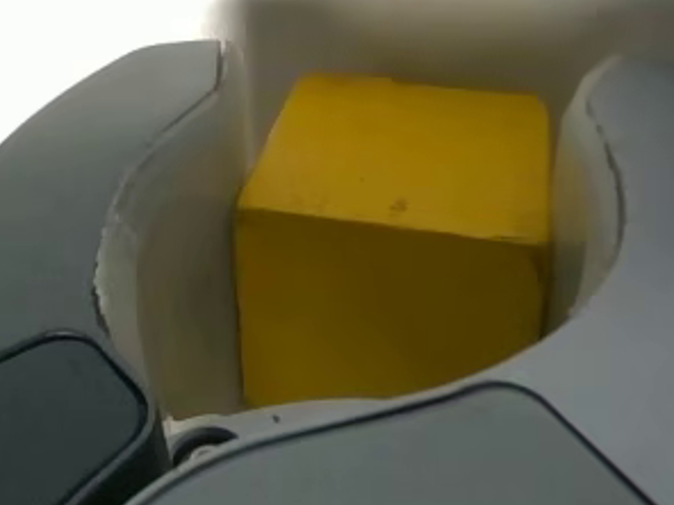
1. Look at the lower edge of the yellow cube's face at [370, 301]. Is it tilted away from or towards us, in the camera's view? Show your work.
Normal (right, down, forward): (-0.15, 0.52, -0.84)
Result: away
